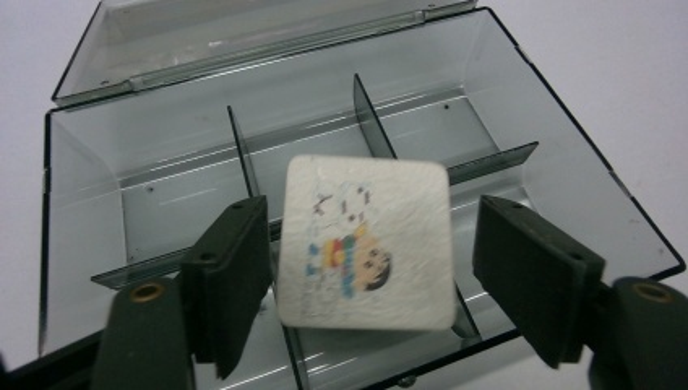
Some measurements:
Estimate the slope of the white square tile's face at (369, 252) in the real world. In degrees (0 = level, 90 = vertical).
10 degrees.
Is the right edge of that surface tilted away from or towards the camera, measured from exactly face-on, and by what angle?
Away from the camera by 6 degrees.
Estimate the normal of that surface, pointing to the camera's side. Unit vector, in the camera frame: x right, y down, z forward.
(0.03, -0.28, -0.96)
